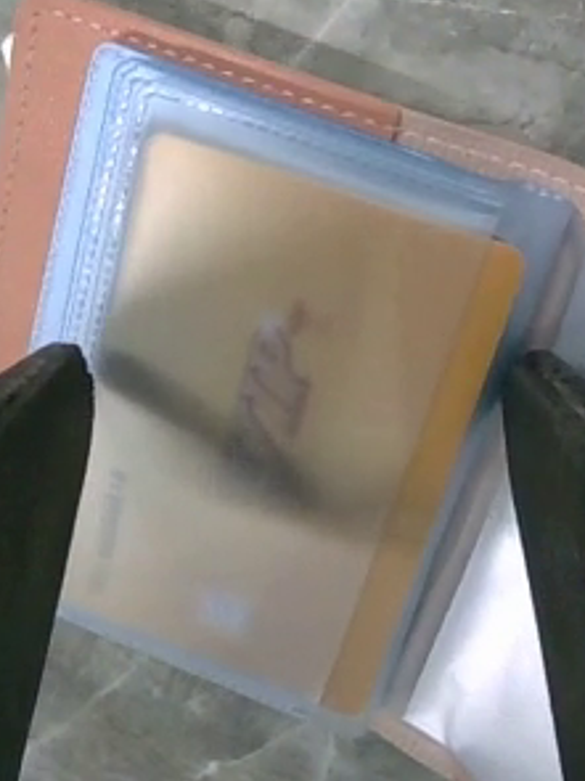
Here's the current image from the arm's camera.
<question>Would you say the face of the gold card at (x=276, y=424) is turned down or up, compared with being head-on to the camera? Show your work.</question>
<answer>Normal (right, down, forward): (-0.30, 0.41, -0.86)
Result: down</answer>
